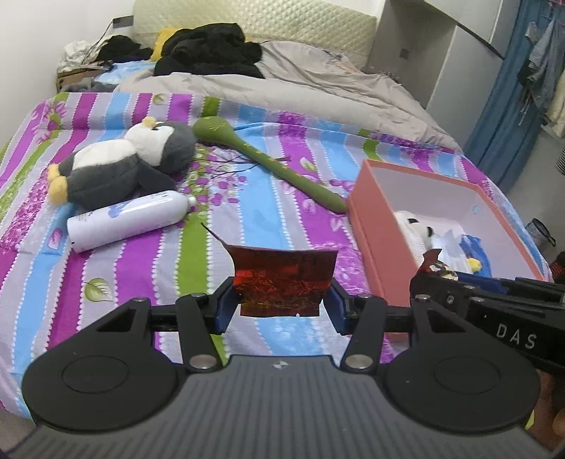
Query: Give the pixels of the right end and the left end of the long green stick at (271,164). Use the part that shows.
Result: (346,211) and (195,120)
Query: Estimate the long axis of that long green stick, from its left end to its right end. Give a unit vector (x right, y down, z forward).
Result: x=0.78, y=0.56, z=-0.29
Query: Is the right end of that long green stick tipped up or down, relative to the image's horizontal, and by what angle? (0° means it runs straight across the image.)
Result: Down by 31 degrees.
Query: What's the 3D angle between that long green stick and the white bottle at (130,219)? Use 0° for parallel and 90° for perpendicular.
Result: 77 degrees.
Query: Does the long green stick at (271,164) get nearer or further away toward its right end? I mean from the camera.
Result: Nearer.
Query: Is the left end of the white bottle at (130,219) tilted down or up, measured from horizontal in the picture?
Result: Down.
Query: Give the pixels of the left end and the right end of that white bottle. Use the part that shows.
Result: (68,239) and (194,201)
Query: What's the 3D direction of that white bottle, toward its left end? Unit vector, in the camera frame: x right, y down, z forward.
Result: x=-0.73, y=0.29, z=-0.61
